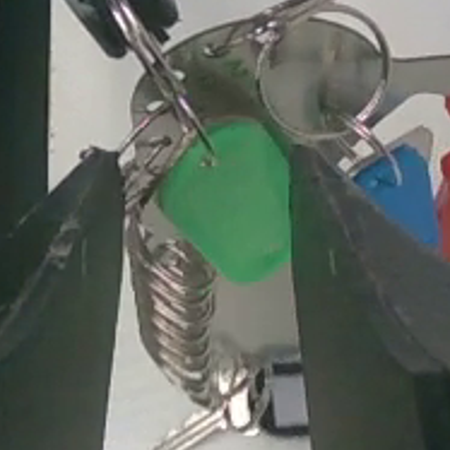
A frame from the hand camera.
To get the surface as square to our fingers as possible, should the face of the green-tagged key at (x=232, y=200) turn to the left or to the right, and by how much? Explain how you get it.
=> Normal (right, down, forward): x=0.09, y=0.50, z=-0.86
Fingers: x=-0.01, y=-0.87, z=0.50
Result: turn it left by 6°
